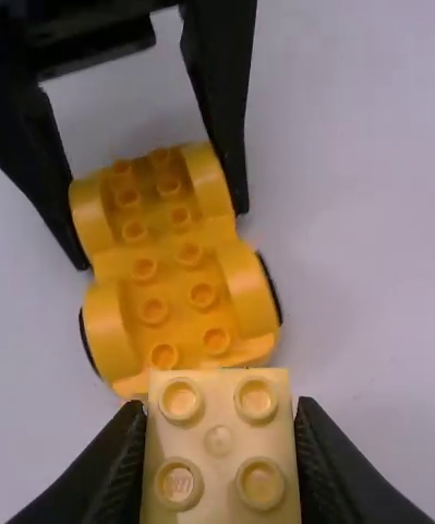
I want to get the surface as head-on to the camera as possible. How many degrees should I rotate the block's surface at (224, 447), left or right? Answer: turn it right by 3°
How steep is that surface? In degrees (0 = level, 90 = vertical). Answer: 2°
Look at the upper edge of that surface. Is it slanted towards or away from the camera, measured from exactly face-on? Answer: away
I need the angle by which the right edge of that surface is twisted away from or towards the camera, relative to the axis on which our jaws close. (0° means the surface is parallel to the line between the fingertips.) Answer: towards by 3°
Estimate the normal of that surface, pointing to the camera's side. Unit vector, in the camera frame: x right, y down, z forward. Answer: (-0.06, -0.55, -0.83)
